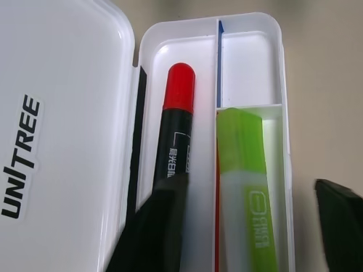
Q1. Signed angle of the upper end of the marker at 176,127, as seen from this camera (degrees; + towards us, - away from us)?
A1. -25

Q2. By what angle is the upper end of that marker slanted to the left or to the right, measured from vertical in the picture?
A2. 7 deg right.

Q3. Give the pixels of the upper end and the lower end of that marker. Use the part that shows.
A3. 184,63 and 168,188

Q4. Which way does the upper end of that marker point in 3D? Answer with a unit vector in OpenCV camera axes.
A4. x=0.12, y=-0.91, z=0.39

